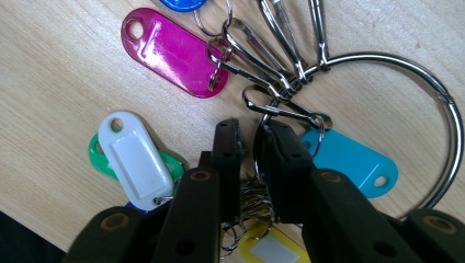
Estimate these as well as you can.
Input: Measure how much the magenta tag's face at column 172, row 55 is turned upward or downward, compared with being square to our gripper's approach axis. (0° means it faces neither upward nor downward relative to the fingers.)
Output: 0°
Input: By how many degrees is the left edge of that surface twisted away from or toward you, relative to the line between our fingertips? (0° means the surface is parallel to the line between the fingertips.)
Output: 5° away from me
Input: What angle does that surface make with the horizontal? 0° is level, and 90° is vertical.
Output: 0°
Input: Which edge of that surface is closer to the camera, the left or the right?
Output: The right edge
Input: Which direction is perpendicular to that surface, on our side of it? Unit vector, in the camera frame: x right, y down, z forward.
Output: [-0.09, 0.31, -0.95]
